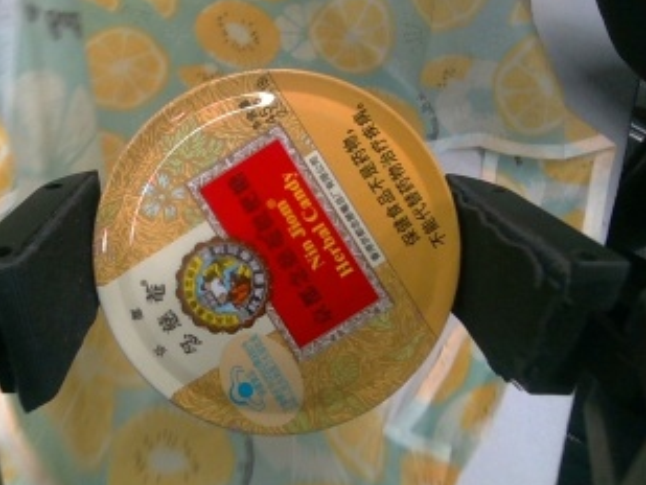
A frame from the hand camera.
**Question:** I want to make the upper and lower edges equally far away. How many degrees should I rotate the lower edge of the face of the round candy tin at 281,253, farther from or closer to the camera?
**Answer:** turn it 2 degrees closer to the camera

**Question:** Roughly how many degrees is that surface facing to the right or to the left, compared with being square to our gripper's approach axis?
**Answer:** 1 degree left

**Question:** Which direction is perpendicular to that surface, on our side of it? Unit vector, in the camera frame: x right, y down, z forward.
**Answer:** (0.17, 0.01, -0.99)

